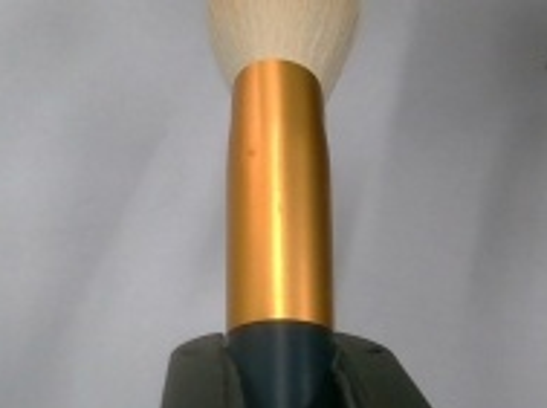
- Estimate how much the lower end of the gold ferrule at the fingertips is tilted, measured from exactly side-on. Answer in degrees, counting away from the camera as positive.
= -27
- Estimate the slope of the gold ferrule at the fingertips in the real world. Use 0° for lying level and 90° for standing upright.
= 14 degrees.
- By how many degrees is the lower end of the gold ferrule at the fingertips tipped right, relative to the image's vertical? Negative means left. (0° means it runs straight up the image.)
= -1
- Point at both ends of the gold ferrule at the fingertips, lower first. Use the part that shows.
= (280, 326) and (283, 60)
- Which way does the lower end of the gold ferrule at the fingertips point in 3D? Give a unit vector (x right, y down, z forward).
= x=-0.01, y=0.90, z=-0.44
